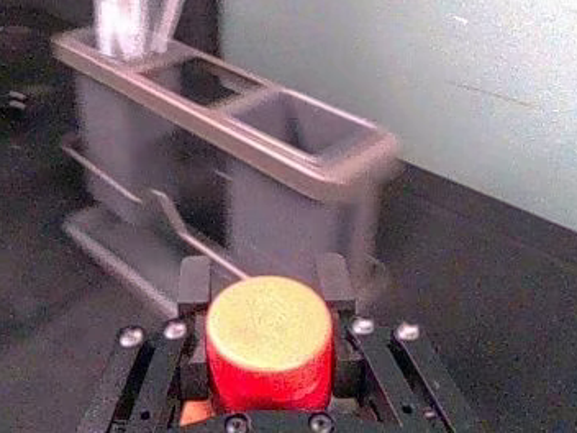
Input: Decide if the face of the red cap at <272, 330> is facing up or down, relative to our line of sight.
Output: up
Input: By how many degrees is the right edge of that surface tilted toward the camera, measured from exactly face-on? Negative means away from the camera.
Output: 3
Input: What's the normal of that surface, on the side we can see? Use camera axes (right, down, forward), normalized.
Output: [-0.03, -0.81, -0.58]
